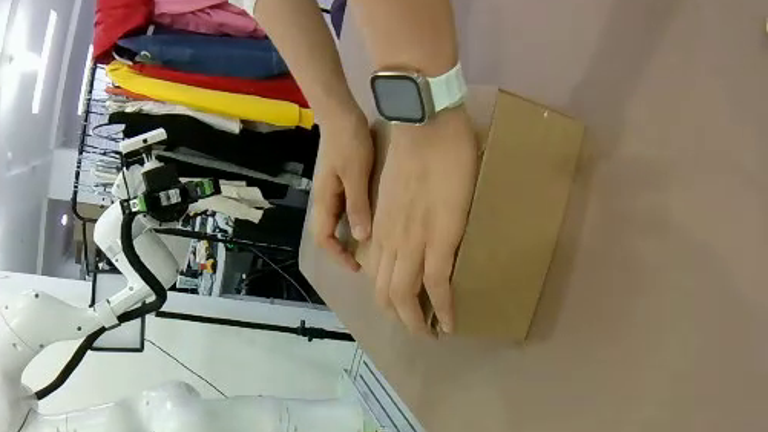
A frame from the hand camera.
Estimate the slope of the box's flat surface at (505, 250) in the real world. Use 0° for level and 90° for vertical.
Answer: 87 degrees
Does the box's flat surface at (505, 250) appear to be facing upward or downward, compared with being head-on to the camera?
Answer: Downward
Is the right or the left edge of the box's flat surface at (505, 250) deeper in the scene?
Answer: The right edge
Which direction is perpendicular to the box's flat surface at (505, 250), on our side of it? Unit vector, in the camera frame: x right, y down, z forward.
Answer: [0.33, 0.20, -0.92]
